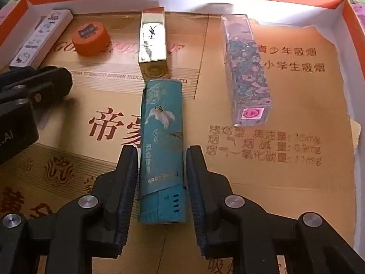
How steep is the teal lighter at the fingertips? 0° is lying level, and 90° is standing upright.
4 deg
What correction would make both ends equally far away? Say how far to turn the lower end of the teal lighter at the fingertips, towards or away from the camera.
turn it 21 deg away from the camera
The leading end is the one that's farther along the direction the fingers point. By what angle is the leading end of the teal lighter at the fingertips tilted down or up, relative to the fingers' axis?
41 deg up
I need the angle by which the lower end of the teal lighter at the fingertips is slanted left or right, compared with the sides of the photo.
0 deg
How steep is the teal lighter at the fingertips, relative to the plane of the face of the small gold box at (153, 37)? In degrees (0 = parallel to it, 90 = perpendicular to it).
5 deg
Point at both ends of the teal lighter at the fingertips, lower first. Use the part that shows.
(161, 223) and (160, 79)
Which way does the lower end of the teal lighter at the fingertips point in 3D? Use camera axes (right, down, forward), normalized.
x=0.04, y=0.92, z=-0.38
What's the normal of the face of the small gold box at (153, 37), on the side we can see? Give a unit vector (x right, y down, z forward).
x=-0.07, y=-0.45, z=-0.89
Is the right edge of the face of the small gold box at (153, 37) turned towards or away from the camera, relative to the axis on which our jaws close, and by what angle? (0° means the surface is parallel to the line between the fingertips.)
8 deg towards the camera
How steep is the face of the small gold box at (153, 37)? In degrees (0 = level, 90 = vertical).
2 deg
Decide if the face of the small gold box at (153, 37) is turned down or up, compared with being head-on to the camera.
up
